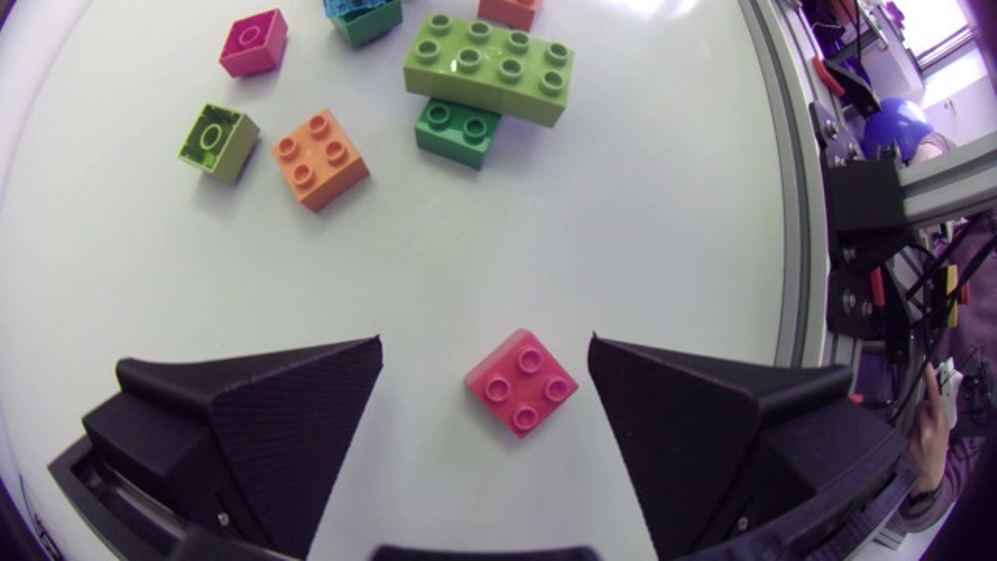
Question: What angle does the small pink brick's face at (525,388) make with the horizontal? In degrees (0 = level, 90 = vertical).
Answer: 2°

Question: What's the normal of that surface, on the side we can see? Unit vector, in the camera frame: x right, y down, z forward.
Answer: x=0.11, y=-0.08, z=-0.99

